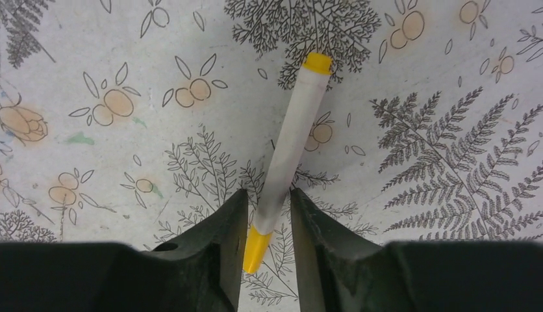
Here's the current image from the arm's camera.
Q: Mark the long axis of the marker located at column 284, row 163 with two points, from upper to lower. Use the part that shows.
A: column 321, row 54 and column 247, row 272
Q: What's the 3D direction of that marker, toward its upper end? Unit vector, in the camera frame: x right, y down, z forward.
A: [0.27, -0.87, -0.42]
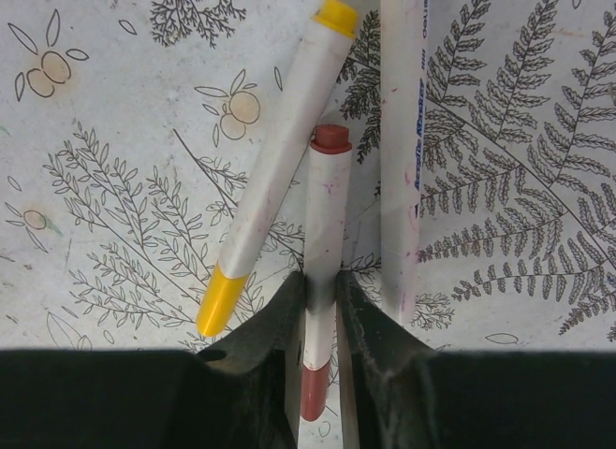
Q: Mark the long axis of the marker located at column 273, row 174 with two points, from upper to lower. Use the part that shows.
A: column 345, row 4 and column 205, row 335
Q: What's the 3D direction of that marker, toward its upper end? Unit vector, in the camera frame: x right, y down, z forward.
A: [0.40, -0.82, -0.41]
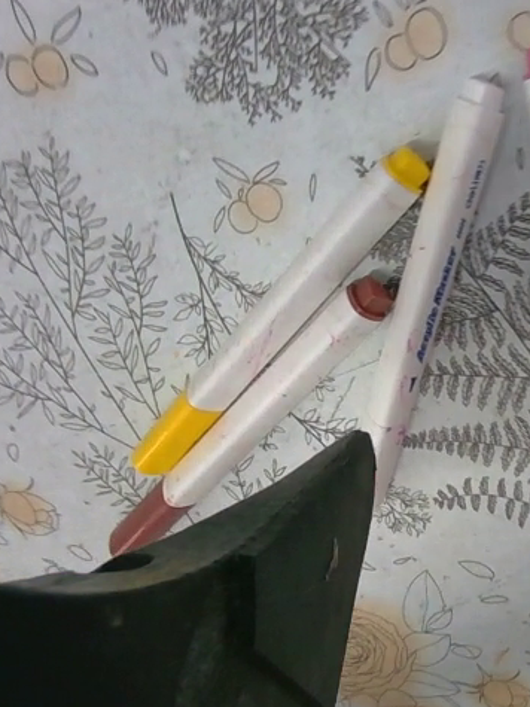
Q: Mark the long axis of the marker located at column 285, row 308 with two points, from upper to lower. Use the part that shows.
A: column 417, row 154 and column 143, row 474
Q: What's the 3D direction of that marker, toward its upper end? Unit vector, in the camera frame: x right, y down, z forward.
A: [0.56, -0.68, -0.47]
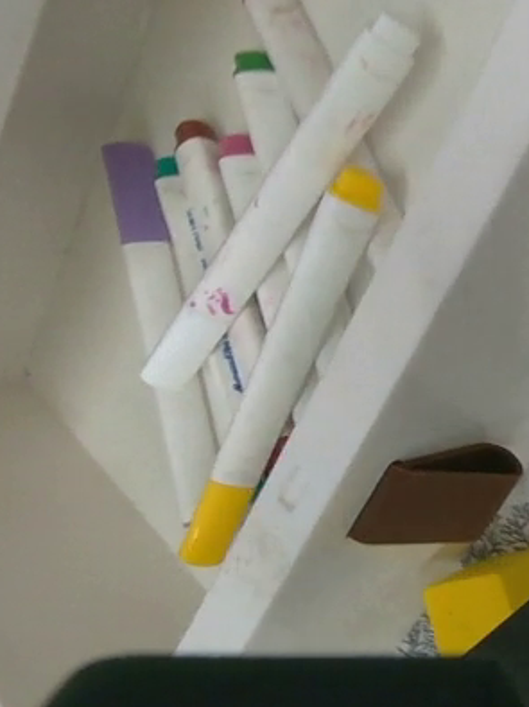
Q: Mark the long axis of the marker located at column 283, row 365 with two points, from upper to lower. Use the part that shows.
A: column 368, row 172 and column 196, row 565
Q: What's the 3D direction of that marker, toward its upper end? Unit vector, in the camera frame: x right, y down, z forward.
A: [0.34, -0.84, -0.42]
